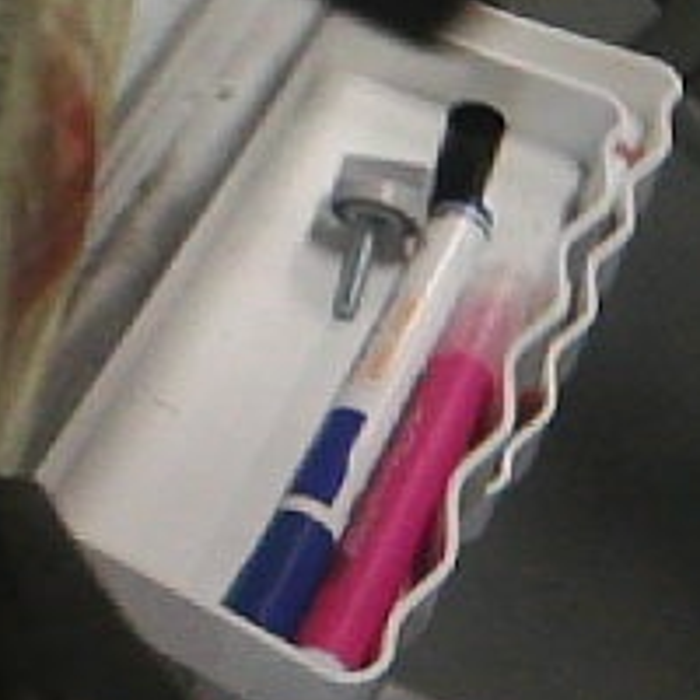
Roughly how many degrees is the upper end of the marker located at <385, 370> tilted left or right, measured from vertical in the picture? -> Right by 26 degrees.
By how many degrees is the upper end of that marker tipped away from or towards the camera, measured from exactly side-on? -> Away from the camera by 37 degrees.
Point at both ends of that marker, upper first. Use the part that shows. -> <510, 114> and <261, 626>
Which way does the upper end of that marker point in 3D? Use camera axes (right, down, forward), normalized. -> [0.36, -0.72, 0.59]
